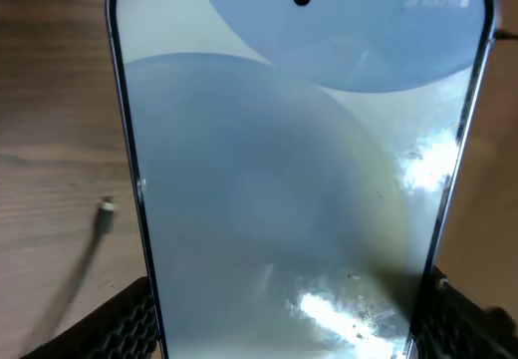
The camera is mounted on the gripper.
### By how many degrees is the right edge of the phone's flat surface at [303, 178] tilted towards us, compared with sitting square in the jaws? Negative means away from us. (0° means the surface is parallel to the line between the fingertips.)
1

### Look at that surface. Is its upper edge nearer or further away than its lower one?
Nearer.

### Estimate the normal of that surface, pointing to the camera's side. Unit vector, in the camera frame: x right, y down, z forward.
(-0.07, 0.37, -0.93)

